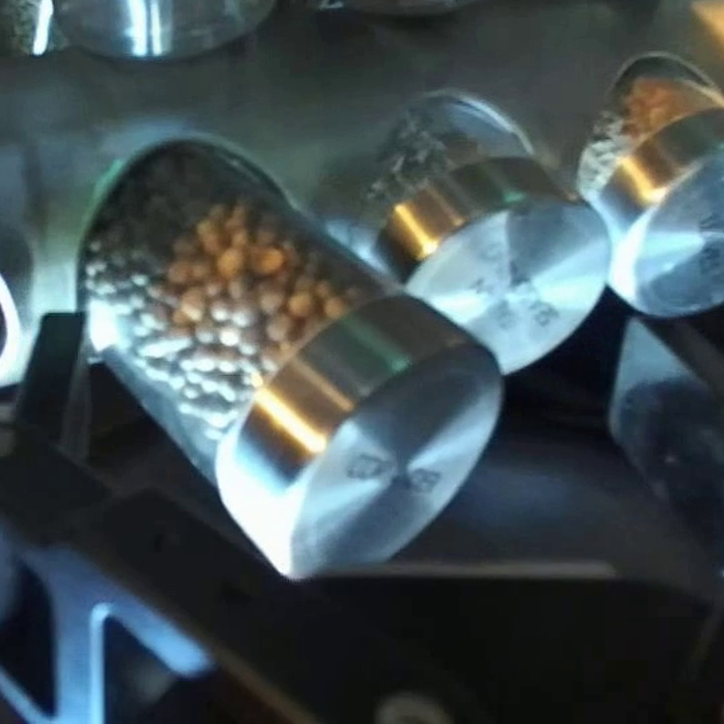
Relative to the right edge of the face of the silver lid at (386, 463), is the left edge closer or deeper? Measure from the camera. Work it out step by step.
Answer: Normal (right, down, forward): (0.57, 0.55, -0.61)
Result: closer
